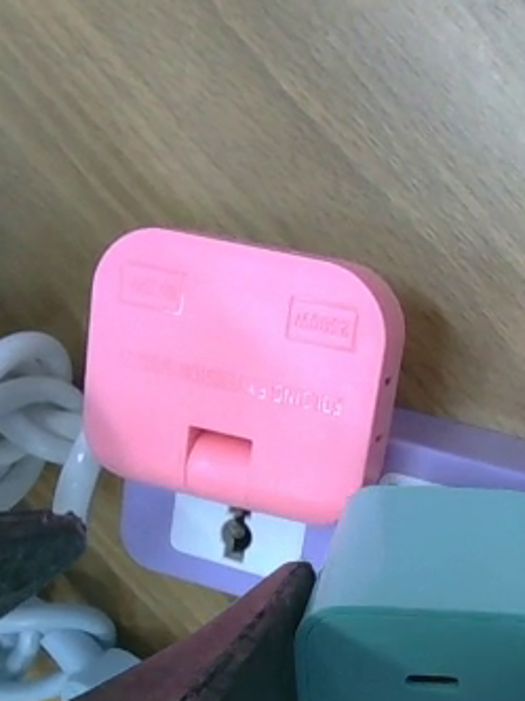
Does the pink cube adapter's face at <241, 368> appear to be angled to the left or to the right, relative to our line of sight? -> To the left
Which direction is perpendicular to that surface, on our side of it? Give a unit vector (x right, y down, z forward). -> [-0.41, 0.09, -0.91]
